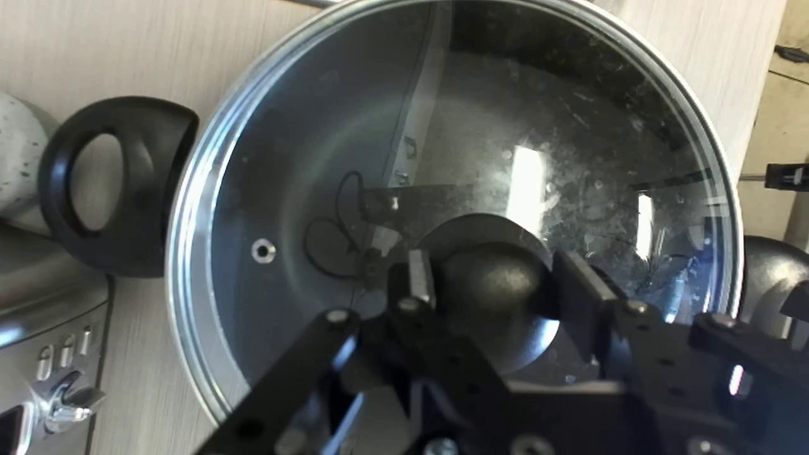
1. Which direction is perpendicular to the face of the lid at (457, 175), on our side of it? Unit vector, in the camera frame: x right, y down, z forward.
x=0.02, y=0.11, z=-0.99
